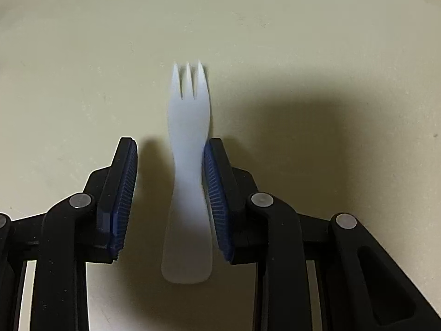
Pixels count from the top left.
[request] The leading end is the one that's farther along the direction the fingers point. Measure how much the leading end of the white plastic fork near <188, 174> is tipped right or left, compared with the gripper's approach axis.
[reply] 3° right.
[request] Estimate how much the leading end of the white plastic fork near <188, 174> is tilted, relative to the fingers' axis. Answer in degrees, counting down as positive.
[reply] -37
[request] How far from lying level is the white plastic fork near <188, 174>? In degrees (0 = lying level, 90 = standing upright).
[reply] 0°.
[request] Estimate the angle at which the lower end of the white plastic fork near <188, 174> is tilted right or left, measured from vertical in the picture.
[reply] 1° left.
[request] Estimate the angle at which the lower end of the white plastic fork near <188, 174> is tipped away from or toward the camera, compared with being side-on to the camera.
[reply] 22° toward the camera.
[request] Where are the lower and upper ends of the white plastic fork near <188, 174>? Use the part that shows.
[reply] <186, 284> and <188, 62>
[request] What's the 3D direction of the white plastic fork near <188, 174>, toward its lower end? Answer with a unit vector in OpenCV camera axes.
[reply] [0.05, 0.94, -0.34]
